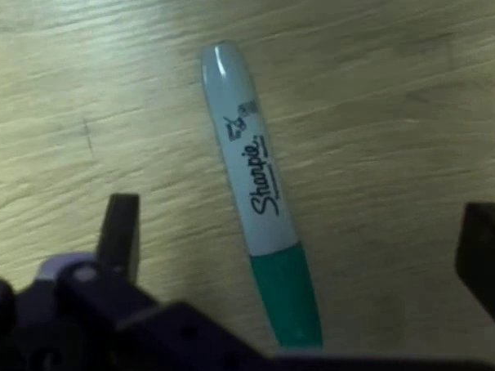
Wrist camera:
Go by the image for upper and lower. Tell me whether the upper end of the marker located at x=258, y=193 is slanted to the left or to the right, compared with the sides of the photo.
Left
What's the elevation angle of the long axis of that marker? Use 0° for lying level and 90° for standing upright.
1°
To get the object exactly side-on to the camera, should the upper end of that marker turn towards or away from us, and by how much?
Turn it 12° away from us
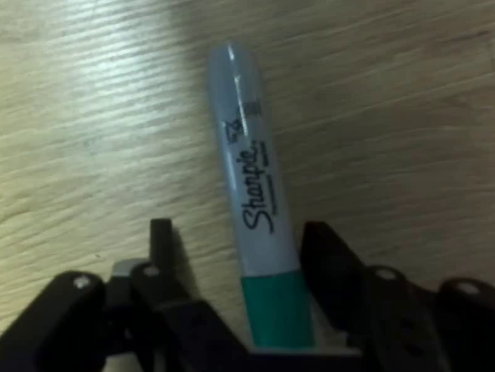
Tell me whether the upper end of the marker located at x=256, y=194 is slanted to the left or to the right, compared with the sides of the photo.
Left
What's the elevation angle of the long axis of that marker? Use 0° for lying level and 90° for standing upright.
5°
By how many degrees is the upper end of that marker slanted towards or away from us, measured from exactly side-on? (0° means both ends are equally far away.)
7° away
